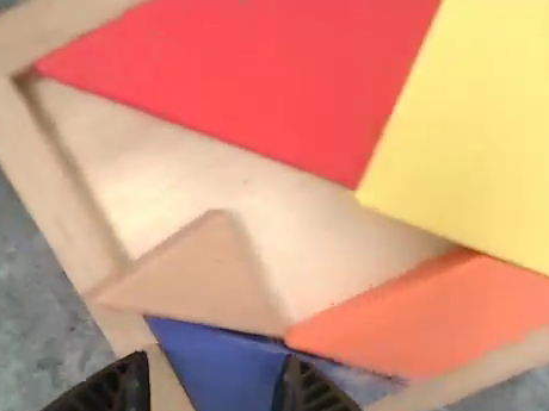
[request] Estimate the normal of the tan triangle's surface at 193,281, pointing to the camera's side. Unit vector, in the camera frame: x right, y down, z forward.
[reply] [0.26, 0.24, -0.94]
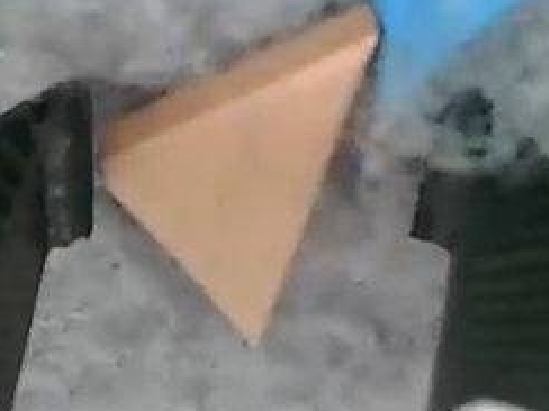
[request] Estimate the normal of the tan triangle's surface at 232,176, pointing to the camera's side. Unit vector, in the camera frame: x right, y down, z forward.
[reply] [-0.04, 0.63, -0.77]
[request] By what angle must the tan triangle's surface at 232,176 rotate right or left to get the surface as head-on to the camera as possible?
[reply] turn it 5 degrees right
